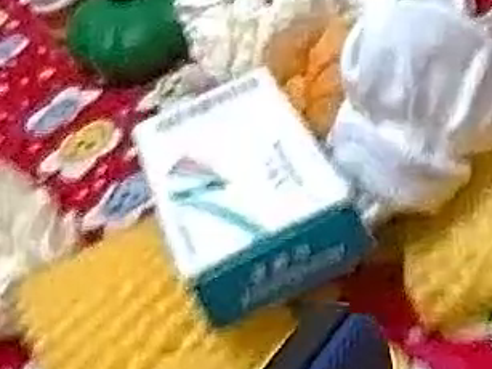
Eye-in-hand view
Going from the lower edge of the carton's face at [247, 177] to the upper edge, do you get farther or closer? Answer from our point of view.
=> farther
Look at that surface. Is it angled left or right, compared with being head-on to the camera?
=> left
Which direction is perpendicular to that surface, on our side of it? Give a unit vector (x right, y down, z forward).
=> x=-0.35, y=-0.78, z=-0.51
